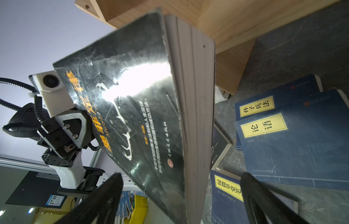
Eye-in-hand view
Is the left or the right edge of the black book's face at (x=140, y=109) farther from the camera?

The left edge

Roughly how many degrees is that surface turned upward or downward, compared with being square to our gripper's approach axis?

Downward by 1°

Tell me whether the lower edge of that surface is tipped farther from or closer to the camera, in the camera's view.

Farther from the camera

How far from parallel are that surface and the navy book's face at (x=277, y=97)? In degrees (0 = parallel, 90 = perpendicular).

44°

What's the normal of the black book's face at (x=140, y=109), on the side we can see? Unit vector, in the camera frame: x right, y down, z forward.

(-0.61, 0.40, -0.68)

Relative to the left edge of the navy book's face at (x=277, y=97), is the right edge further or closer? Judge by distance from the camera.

Closer

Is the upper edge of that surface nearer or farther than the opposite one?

Farther

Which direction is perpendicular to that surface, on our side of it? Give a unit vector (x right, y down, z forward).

(-0.92, -0.20, -0.35)

